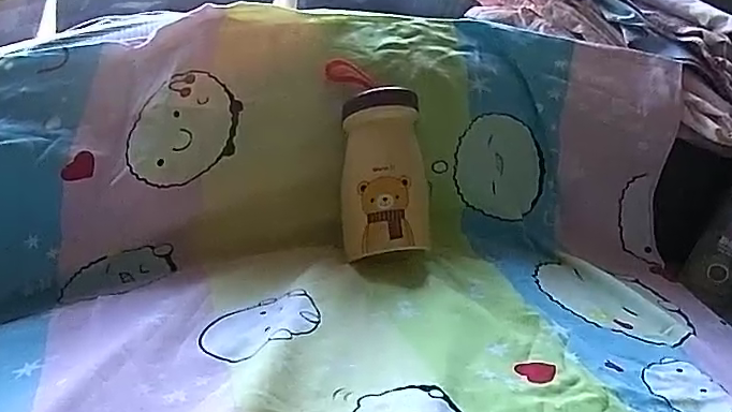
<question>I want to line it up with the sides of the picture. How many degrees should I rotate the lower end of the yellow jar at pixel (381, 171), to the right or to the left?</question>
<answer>Turn it to the left by 3°.</answer>
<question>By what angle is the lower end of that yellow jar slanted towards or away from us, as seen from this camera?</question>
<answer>Towards us by 22°.</answer>
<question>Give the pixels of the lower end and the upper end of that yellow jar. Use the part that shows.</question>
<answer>(387, 255) and (379, 87)</answer>
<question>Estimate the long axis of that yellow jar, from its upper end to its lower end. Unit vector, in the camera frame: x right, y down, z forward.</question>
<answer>x=0.10, y=0.94, z=-0.32</answer>
